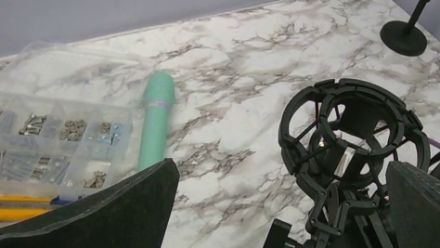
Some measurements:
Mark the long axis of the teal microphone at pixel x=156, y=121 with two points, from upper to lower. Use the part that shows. x=163, y=72 and x=149, y=171
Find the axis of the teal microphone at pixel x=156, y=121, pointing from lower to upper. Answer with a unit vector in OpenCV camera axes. (0.02, -0.84, 0.54)
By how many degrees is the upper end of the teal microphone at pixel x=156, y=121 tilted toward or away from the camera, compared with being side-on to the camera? 33° away
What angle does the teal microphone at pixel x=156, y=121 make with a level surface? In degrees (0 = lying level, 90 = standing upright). 5°
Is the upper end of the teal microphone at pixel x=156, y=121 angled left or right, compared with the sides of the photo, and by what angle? 8° right
